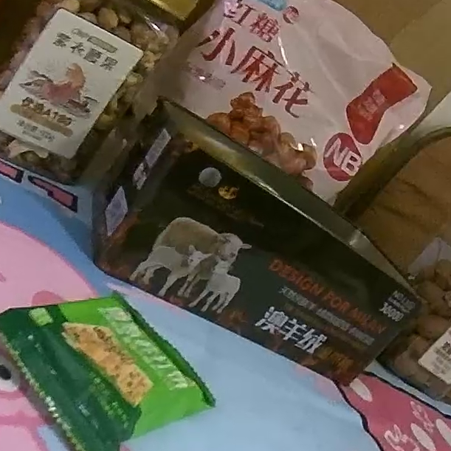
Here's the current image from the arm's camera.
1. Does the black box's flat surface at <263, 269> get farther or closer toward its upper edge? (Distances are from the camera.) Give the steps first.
Normal (right, down, forward): [0.20, 0.41, -0.89]
Result: Closer
